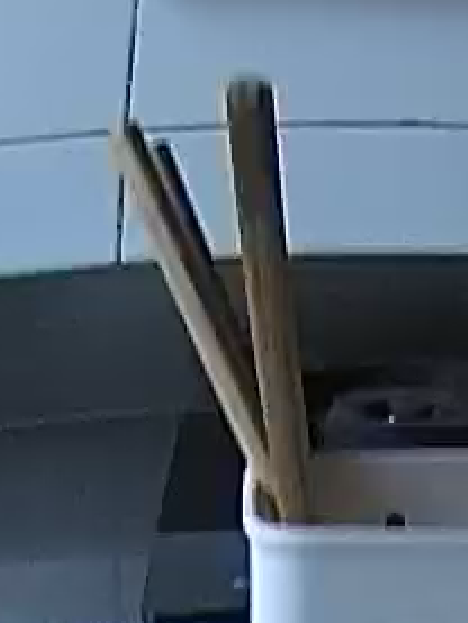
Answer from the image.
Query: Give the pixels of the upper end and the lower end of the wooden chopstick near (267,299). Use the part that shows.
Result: (251,76) and (292,525)
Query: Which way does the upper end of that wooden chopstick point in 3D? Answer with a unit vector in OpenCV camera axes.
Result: (-0.13, -0.86, -0.50)
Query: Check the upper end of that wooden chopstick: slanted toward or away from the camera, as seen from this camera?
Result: toward
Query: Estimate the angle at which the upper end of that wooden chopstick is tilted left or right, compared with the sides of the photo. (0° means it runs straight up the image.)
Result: left by 5°
